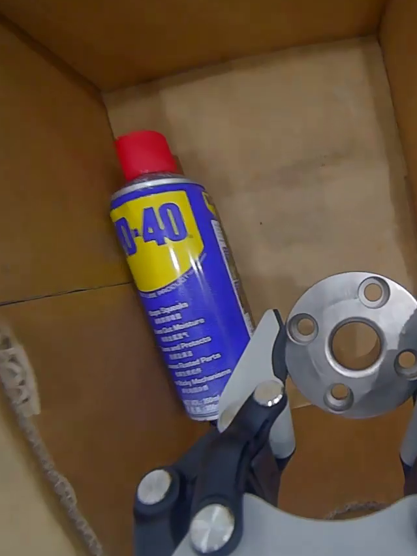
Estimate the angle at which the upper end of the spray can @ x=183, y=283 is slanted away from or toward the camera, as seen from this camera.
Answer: away from the camera by 1°
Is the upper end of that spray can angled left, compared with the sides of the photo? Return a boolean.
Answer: true
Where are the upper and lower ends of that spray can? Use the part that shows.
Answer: x=146, y=130 and x=219, y=417
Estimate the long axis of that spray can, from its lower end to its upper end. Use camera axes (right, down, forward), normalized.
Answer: (-0.21, -0.98, 0.02)
